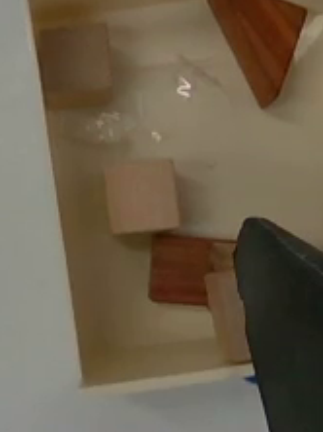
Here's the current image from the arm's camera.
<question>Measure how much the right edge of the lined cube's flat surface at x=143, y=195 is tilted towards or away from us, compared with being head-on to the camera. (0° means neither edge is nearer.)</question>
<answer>2° away</answer>
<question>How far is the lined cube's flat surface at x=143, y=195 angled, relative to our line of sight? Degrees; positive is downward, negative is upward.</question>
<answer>-5</answer>
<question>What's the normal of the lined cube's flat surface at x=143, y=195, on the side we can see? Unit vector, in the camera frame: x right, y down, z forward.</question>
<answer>[0.06, -0.07, -1.00]</answer>
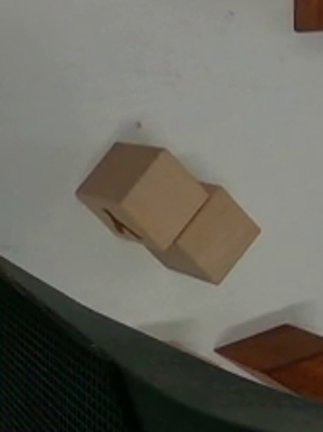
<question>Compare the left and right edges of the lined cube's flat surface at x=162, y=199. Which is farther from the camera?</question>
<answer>right</answer>
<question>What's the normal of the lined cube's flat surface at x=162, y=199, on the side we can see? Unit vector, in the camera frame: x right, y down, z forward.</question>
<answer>[0.61, 0.17, -0.78]</answer>
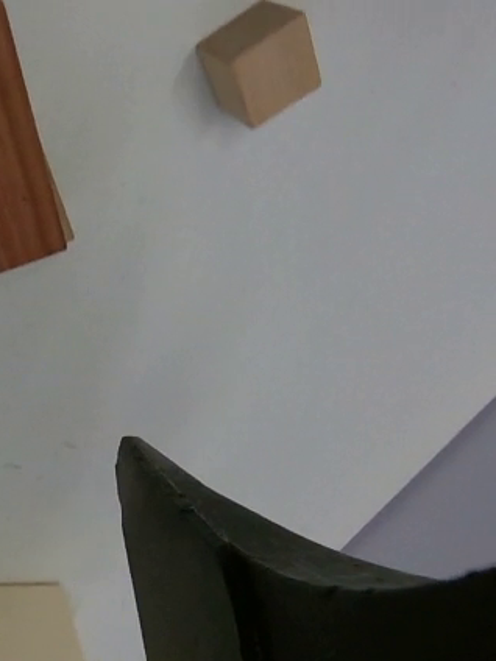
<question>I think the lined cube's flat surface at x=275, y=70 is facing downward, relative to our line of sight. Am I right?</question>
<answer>yes</answer>
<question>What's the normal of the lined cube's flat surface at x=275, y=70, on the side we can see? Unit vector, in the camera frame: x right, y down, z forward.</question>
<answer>[0.43, 0.55, -0.72]</answer>
